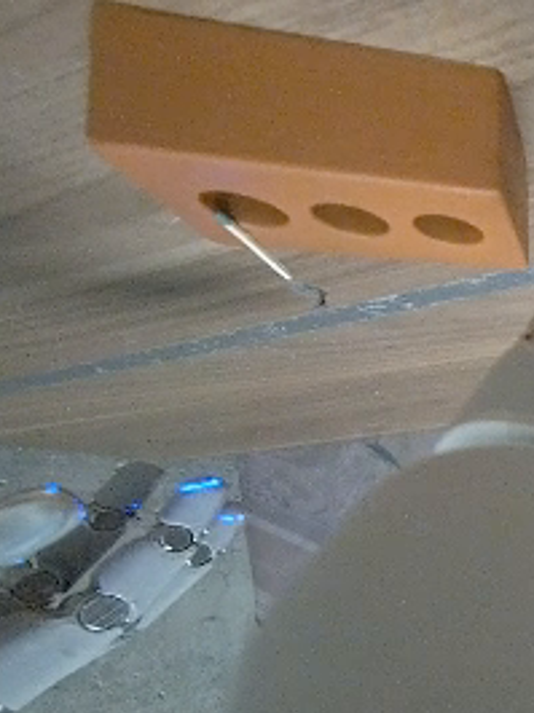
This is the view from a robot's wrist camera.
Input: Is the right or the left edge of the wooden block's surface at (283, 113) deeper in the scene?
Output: left
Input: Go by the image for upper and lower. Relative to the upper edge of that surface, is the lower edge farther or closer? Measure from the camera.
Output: closer
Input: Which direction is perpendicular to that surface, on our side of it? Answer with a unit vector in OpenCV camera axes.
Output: (-0.43, -0.18, -0.88)
